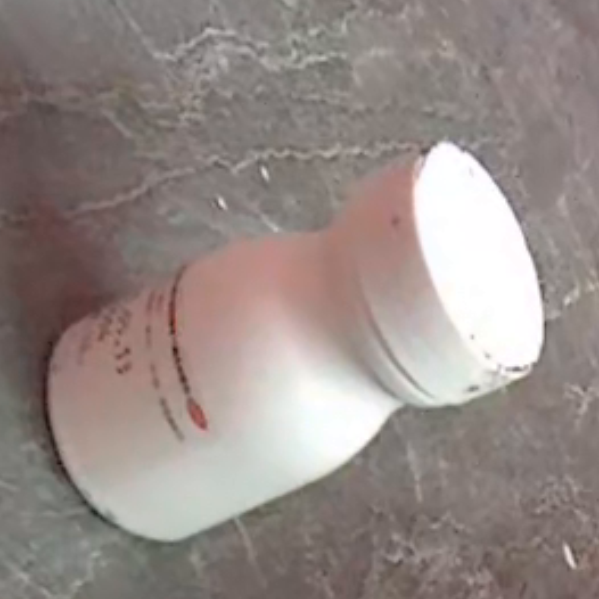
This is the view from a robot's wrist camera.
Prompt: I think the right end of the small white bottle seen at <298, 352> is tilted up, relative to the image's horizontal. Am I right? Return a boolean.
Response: true

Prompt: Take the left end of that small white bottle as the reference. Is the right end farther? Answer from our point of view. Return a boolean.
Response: false

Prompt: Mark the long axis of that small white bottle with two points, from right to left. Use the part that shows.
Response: <525, 237> and <67, 470>

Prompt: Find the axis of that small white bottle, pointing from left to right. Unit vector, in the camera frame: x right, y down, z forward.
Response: (0.78, -0.39, -0.48)

